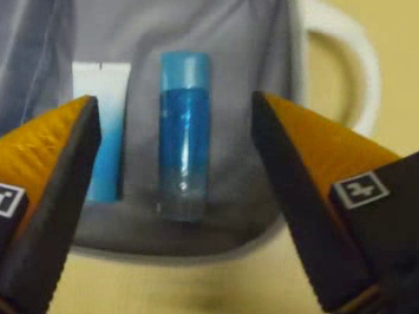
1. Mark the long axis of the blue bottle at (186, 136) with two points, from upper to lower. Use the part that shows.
(184, 51) and (187, 220)
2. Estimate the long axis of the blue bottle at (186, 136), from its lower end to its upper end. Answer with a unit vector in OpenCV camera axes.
[-0.03, -1.00, -0.08]
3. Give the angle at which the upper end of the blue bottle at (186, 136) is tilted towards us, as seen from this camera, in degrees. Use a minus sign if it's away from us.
1
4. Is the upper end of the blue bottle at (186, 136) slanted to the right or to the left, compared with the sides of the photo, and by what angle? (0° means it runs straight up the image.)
to the left by 1°
